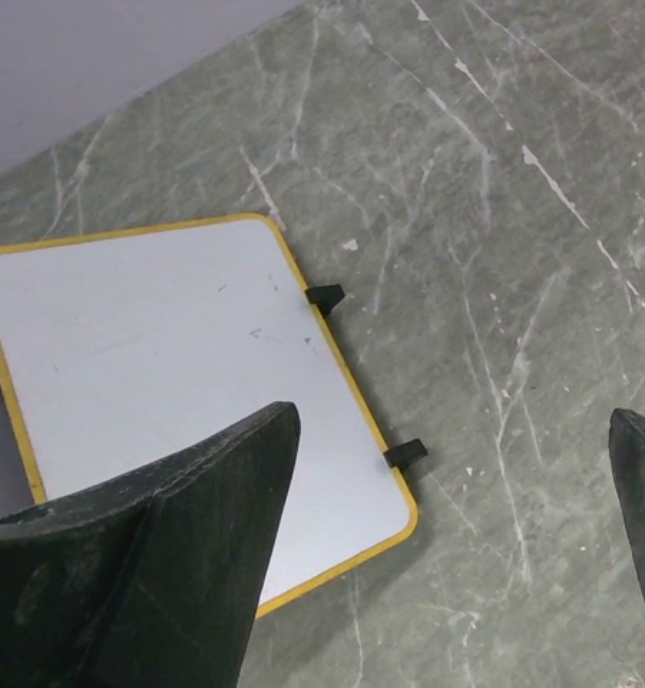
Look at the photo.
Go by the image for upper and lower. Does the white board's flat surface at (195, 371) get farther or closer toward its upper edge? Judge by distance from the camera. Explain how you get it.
Normal (right, down, forward): x=0.20, y=-0.49, z=-0.85
Result: Farther
